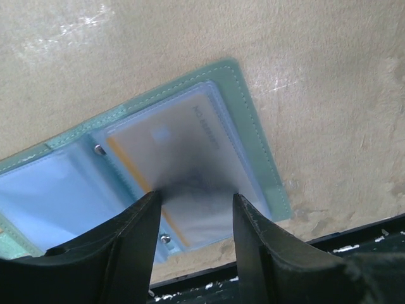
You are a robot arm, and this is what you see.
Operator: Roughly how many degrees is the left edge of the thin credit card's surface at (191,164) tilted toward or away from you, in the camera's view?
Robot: toward me by 3 degrees
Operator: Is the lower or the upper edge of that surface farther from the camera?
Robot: the lower edge
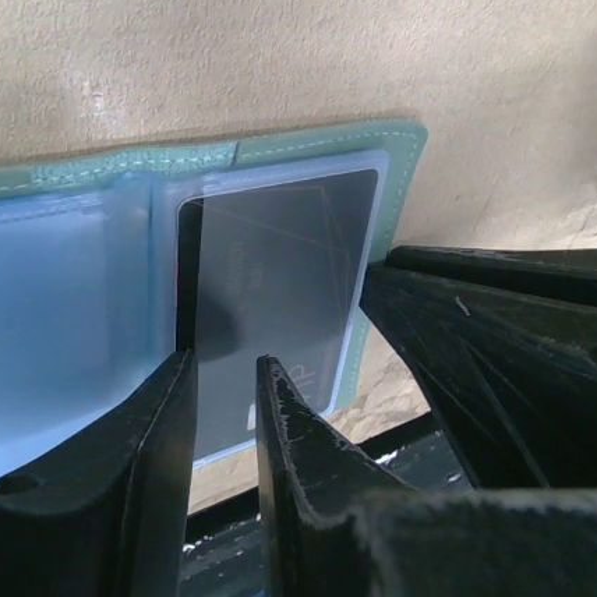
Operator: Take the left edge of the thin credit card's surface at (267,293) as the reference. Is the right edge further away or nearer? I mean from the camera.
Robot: further away
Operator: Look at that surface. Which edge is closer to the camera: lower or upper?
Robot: the upper edge
